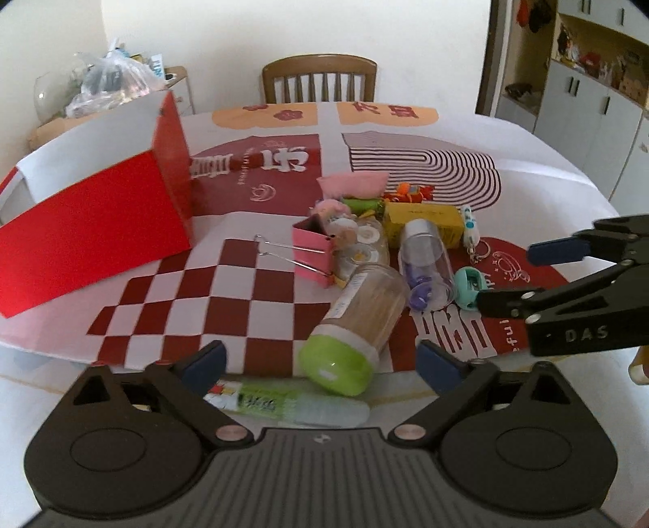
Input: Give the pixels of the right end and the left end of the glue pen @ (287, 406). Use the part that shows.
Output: (369, 415) and (206, 389)
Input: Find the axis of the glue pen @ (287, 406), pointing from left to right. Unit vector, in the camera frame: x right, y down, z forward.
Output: x=0.99, y=0.14, z=0.00
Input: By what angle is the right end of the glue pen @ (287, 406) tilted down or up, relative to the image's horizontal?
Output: 9 degrees down.
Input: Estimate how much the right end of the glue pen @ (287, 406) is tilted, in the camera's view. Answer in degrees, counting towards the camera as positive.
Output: 4
